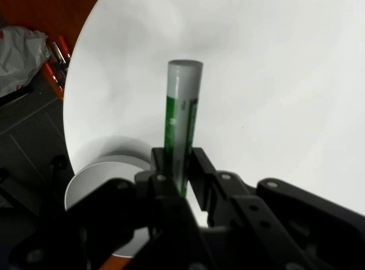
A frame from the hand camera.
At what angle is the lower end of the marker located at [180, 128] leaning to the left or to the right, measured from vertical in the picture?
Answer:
to the left by 5 deg
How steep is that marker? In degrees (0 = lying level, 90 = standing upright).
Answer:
1 deg
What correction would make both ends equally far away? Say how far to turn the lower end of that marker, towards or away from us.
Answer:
turn it towards us by 25 deg
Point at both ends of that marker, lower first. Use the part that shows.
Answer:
[174, 195] and [187, 59]
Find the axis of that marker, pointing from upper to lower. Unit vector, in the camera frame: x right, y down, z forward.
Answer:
(-0.09, 0.91, 0.41)
